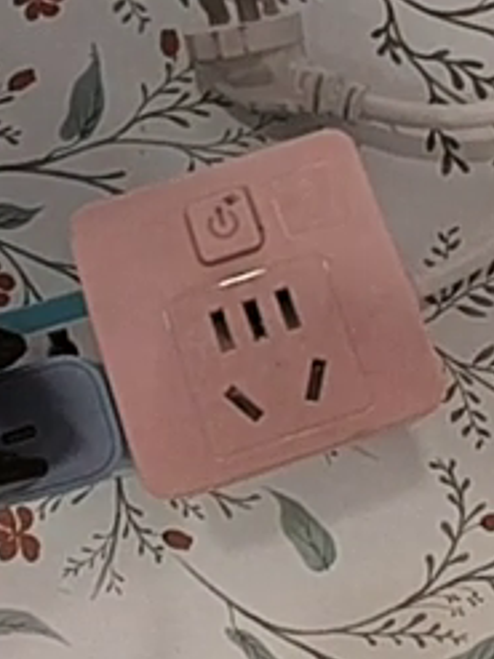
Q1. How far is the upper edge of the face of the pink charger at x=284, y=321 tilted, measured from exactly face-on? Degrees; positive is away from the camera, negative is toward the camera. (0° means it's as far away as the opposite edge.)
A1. 8

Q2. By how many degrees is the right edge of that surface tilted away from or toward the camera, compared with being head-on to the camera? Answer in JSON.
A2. {"direction": "toward", "degrees": 2}

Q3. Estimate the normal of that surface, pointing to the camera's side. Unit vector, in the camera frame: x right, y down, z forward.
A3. x=-0.08, y=-0.13, z=-0.99

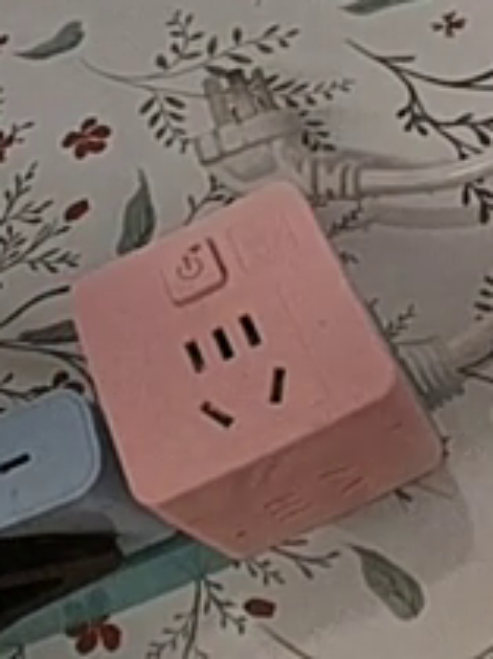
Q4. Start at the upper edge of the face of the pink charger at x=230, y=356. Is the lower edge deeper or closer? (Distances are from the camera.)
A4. Closer.

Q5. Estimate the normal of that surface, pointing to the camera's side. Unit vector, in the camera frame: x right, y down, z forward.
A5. x=-0.30, y=-0.36, z=-0.88

